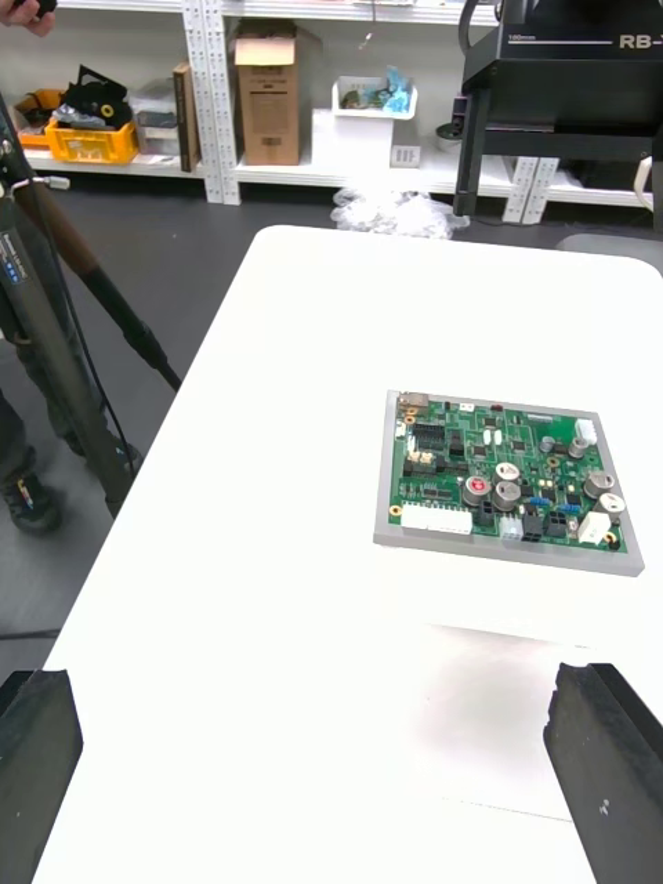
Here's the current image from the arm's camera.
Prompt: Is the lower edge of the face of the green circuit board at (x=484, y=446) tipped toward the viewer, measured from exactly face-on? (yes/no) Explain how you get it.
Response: Normal (right, down, forward): x=0.03, y=-0.68, z=-0.73
Result: yes

